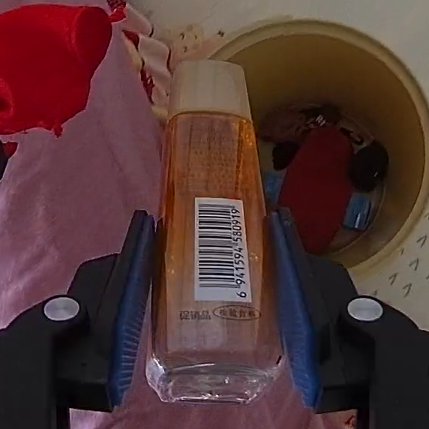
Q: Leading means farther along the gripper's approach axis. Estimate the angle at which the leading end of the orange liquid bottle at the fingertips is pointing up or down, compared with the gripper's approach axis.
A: 26° up
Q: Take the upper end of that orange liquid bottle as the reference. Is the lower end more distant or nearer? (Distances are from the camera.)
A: nearer
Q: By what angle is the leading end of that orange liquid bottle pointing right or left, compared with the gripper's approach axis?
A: 2° left
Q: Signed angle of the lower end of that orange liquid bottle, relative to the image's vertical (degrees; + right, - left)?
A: 3
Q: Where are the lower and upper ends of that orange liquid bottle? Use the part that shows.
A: <220, 403> and <204, 60>
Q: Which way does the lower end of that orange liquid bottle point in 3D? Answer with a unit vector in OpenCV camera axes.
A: [0.04, 0.81, -0.58]
